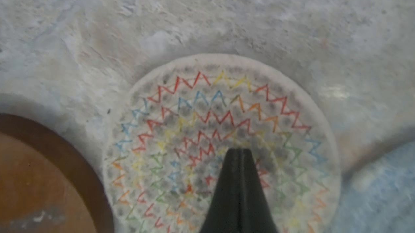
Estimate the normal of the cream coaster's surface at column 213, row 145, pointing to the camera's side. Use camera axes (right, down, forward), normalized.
[-0.24, 0.50, -0.83]

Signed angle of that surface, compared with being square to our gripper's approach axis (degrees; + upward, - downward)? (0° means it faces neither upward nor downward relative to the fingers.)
15

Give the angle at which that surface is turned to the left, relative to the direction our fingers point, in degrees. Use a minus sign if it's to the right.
6

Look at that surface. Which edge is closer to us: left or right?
Right.

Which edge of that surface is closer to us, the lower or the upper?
Upper.

